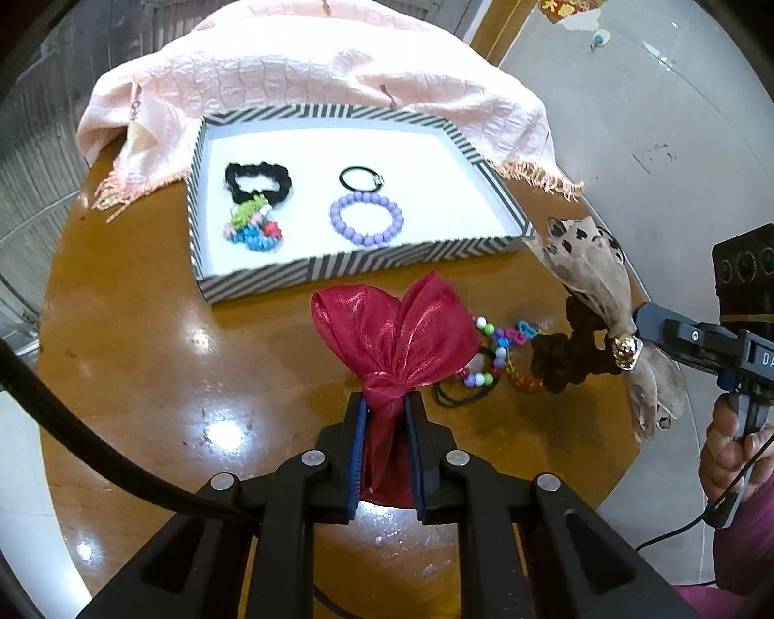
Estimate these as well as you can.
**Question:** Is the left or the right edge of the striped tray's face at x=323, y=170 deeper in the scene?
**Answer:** Right.

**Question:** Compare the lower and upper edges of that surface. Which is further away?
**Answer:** Upper.

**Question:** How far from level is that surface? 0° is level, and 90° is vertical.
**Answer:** 2 deg.

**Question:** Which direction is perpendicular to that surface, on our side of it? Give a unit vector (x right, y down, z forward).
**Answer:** (0.31, -0.43, -0.85)

